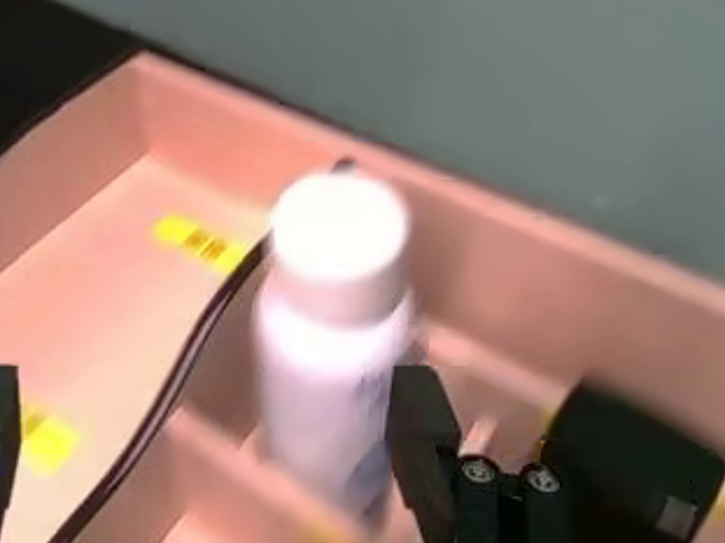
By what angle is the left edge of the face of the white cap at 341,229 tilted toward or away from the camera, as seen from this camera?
1° away.

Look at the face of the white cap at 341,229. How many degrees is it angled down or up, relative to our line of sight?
38° up.

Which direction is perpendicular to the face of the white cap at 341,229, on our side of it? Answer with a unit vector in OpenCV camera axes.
x=0.00, y=-0.58, z=-0.81

